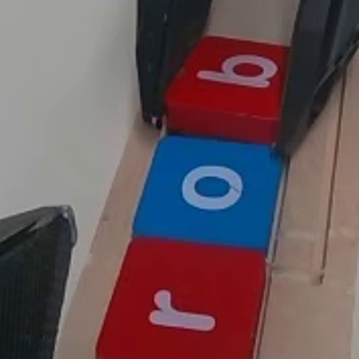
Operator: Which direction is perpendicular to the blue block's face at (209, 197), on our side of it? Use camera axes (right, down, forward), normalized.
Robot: x=-0.09, y=-0.63, z=-0.77
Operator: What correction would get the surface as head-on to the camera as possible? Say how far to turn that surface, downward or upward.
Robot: turn it 38° downward
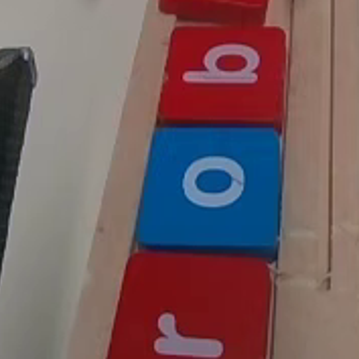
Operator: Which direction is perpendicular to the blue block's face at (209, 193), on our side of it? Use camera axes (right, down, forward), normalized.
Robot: x=-0.14, y=-0.52, z=-0.84
